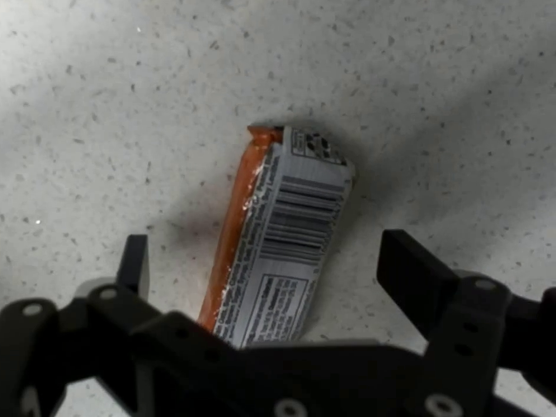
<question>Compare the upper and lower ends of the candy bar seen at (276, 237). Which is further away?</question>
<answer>lower</answer>
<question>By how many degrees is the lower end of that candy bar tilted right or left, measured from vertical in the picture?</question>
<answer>17° left</answer>
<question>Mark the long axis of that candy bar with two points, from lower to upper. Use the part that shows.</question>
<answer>(242, 348) and (310, 128)</answer>
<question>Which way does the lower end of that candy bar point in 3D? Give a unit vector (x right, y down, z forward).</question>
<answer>[-0.28, 0.93, 0.23]</answer>
